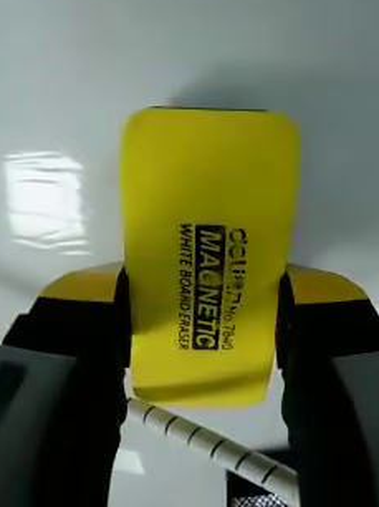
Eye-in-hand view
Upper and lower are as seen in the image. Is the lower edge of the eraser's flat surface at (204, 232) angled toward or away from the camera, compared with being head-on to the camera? Away from the camera.
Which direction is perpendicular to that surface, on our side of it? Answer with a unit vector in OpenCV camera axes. [-0.05, 0.37, -0.93]
